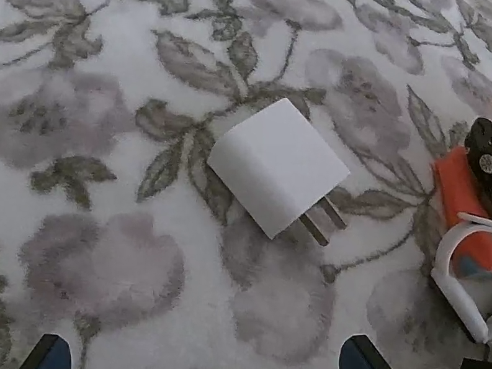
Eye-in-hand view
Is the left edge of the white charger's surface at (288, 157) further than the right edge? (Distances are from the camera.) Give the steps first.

Normal (right, down, forward): (0.28, -0.40, -0.87)
Result: No

